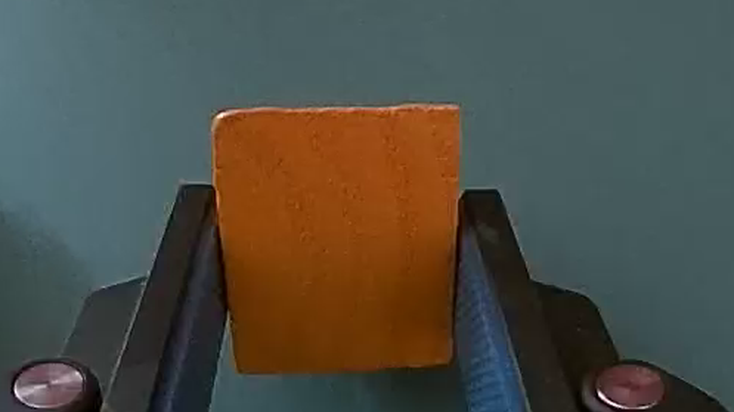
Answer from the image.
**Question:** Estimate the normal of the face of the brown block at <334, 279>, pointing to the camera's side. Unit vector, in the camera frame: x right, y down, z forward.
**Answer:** x=0.06, y=0.39, z=-0.92

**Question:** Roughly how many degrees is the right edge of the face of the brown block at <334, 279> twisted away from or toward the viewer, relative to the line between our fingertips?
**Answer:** 1 deg away

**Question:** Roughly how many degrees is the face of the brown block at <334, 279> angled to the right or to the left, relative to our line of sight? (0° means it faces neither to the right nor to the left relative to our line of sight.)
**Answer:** 2 deg right

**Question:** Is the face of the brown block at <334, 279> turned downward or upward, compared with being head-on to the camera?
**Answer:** down

